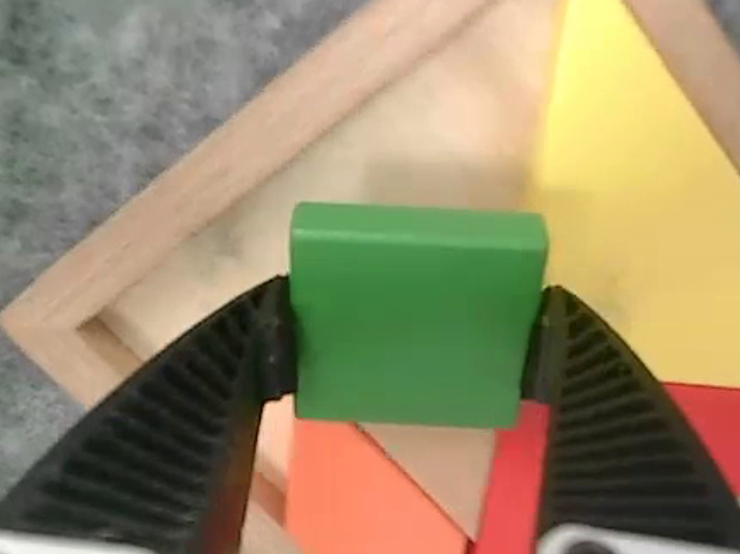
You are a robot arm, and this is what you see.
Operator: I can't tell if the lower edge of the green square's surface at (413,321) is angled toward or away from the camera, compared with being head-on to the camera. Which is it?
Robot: away
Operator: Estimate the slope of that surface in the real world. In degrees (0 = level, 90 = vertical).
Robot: 9°
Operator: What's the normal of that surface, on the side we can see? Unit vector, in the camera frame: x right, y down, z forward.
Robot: (-0.05, 0.54, -0.84)
